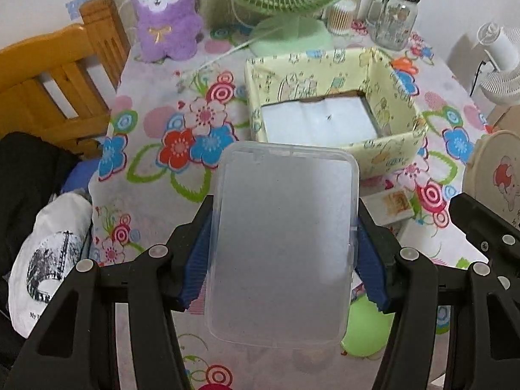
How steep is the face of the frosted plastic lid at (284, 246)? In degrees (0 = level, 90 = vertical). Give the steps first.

Normal (right, down, forward): x=-0.08, y=-0.14, z=-0.99
Up: x=-0.03, y=-0.38, z=-0.92
Result: 14 degrees.

